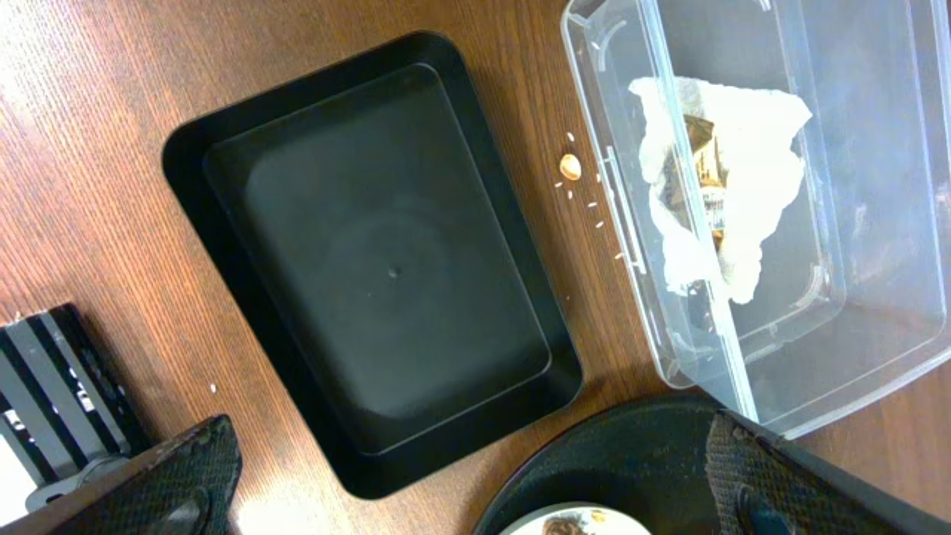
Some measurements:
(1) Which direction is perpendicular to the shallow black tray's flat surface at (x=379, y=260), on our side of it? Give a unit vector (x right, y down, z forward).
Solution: x=0.21, y=0.17, z=-0.96
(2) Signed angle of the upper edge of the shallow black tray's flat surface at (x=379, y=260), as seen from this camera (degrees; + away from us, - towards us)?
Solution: -9
